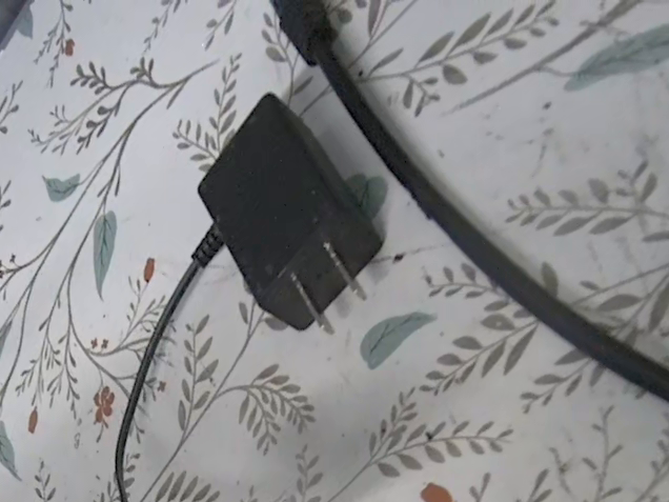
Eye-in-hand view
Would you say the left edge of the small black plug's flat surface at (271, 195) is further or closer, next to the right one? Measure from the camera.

Further.

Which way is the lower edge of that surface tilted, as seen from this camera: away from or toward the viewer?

Toward the viewer.

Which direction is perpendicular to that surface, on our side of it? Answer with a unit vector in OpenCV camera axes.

(-0.52, -0.38, -0.76)

